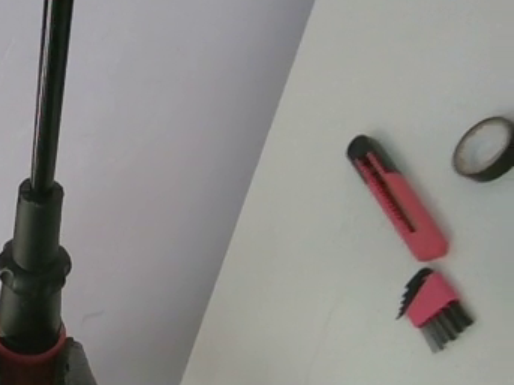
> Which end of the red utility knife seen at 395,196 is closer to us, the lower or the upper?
The lower end
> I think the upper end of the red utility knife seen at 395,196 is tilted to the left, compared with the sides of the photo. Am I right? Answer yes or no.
Yes
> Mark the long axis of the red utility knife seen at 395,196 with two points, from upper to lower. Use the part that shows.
354,137 and 437,258
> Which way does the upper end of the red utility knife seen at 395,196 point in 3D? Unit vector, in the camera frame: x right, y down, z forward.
(-0.24, -0.59, 0.78)
